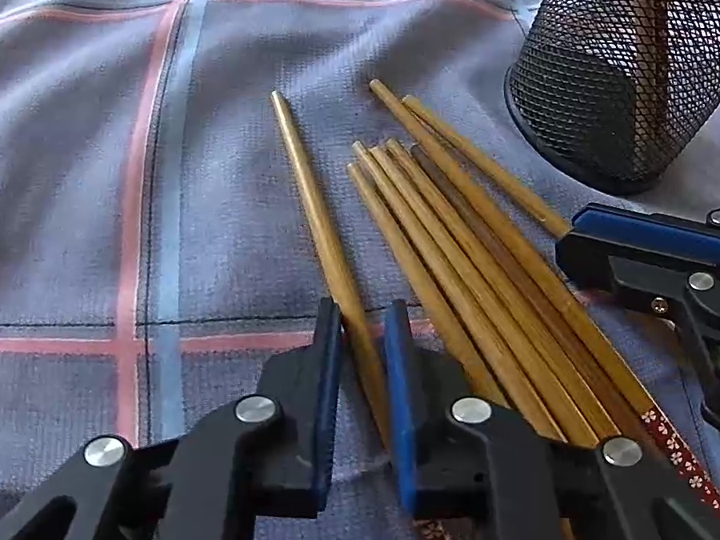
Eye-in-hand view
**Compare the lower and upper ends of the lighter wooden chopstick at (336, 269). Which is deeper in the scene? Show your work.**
Ends: upper (277, 90); lower (398, 446)
Axis, lower to upper (right, down, forward): [-0.31, -0.87, 0.38]
Result: the upper end

